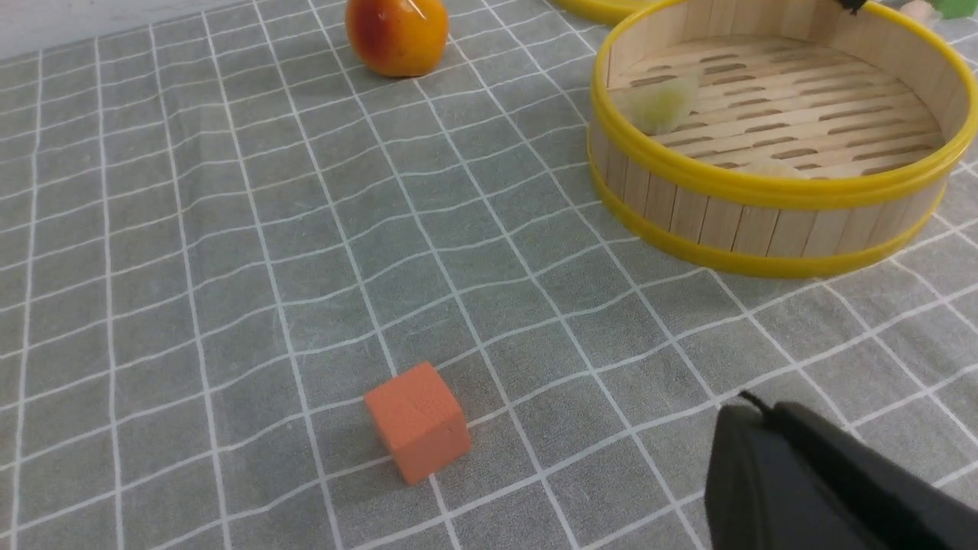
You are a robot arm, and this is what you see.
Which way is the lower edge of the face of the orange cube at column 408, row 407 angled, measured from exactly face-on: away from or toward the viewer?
Toward the viewer
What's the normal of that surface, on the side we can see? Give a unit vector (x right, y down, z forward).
x=-0.06, y=-0.70, z=-0.72
